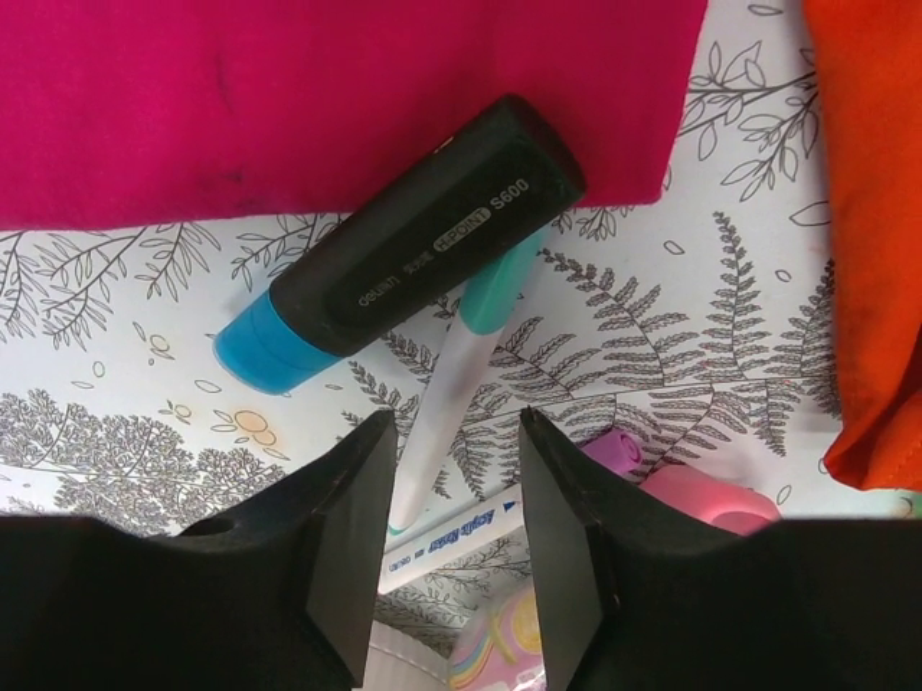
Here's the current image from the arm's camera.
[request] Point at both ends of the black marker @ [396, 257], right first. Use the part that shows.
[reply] [558, 134] and [237, 380]
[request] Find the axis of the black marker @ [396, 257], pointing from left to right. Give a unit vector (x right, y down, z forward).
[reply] x=0.72, y=-0.42, z=-0.54
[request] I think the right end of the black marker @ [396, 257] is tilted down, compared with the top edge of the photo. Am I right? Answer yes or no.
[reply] no
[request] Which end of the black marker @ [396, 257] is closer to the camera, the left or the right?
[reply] the right end
